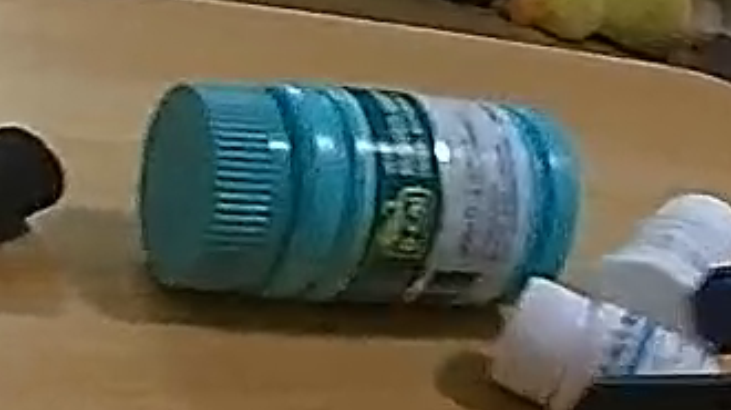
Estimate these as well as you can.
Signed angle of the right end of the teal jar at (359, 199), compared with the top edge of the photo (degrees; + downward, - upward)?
2
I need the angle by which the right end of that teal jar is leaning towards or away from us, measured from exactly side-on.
25° away
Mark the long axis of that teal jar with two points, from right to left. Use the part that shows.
(579, 206) and (138, 192)
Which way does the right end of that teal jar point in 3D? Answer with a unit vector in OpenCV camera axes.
(0.91, 0.03, 0.41)
